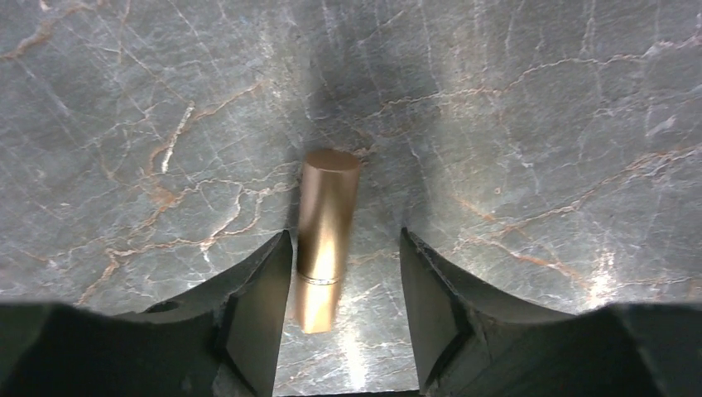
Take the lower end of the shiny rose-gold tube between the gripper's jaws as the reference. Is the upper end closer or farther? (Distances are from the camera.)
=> Closer
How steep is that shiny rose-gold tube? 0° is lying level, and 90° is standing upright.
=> 0°
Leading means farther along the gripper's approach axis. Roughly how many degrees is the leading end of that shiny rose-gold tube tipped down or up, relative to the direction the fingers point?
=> 67° up
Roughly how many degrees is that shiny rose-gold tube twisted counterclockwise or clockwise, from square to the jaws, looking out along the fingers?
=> 9° clockwise
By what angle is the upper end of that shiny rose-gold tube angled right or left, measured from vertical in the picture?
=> 7° right
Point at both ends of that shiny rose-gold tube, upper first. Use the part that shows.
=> (335, 150) and (312, 333)
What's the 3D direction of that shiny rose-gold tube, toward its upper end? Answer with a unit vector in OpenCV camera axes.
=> [0.14, -0.88, -0.46]
